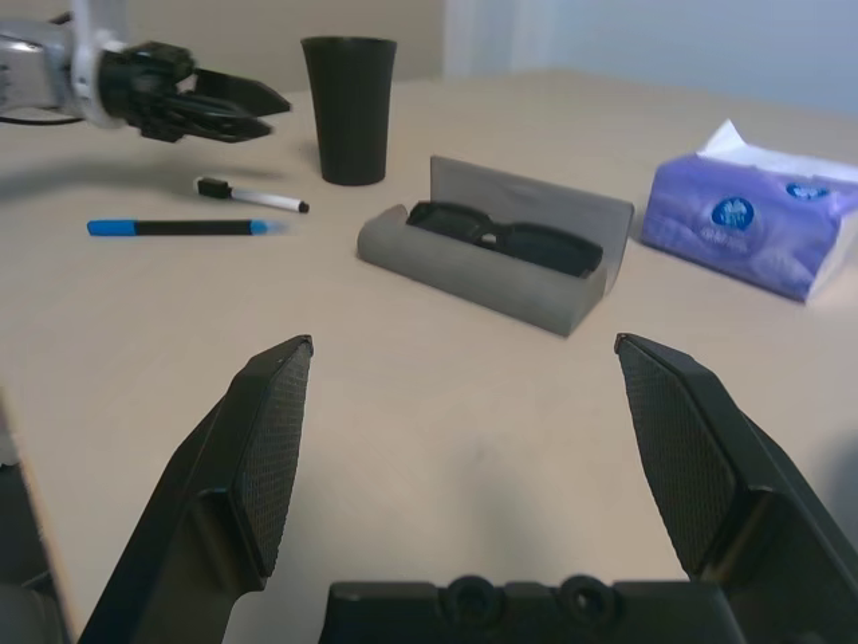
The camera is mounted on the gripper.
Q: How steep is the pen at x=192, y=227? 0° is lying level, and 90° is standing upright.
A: 0 degrees
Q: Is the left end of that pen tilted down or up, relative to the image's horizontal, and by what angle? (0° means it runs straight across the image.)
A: 0 degrees
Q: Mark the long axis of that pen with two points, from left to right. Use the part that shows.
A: x=87, y=228 and x=284, y=227
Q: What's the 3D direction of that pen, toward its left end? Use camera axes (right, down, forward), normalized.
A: (-0.99, 0.02, -0.12)
